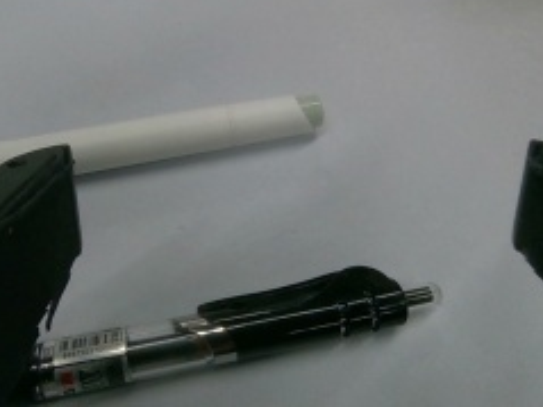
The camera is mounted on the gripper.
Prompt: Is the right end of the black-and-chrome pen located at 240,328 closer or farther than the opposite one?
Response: farther

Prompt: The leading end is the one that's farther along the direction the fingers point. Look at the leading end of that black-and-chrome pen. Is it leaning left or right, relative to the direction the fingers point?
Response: right

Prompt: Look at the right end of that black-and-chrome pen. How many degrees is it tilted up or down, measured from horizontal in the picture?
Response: 14° up

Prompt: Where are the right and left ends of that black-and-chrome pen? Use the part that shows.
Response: 435,279 and 30,379

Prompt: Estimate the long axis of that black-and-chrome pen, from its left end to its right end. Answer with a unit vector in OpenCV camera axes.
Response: [0.95, -0.18, 0.25]

